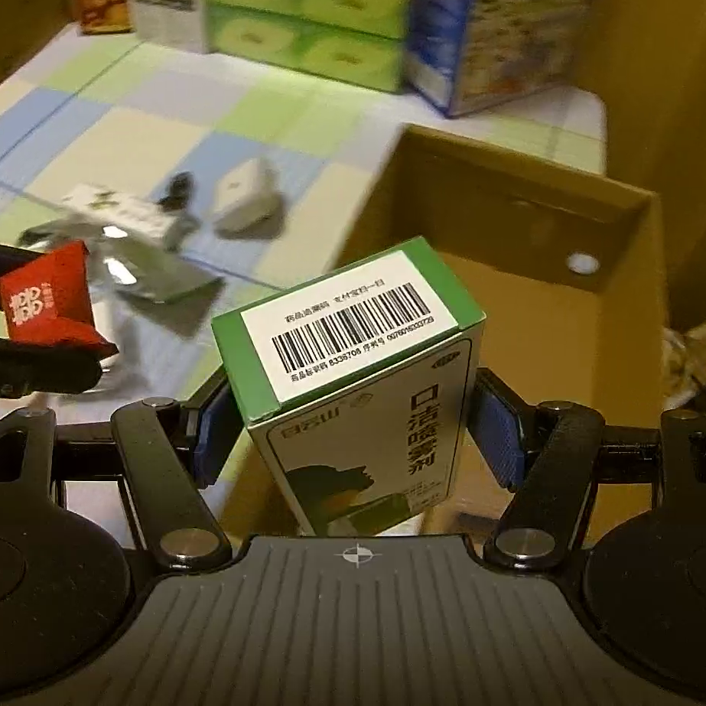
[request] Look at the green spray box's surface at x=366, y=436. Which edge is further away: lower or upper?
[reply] the lower edge
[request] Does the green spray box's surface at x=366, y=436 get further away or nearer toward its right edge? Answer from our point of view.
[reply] further away
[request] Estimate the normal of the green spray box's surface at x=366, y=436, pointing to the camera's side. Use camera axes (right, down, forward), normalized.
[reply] x=0.40, y=0.71, z=-0.59
